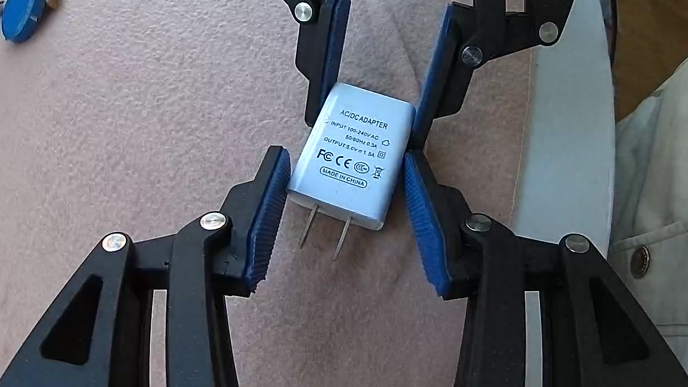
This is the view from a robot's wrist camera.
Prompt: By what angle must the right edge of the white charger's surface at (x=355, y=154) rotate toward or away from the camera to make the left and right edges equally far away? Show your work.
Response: Normal (right, down, forward): (0.06, -0.26, -0.96)
Result: Turn it 5 degrees toward the camera

